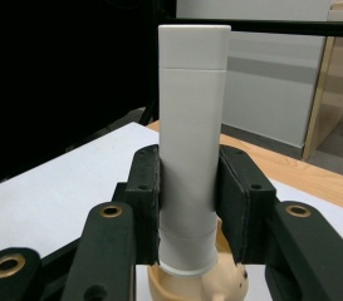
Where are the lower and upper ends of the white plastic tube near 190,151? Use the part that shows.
189,276 and 191,25

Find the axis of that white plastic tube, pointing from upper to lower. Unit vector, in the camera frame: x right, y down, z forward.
[0.02, 0.93, 0.36]

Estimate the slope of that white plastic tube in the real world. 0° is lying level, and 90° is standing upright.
79°

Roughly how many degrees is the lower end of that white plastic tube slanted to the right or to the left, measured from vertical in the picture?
1° left

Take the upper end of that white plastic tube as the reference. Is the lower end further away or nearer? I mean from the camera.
further away

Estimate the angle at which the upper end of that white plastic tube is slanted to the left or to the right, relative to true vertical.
0°

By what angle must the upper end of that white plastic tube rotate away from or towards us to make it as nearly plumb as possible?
turn it 11° towards us

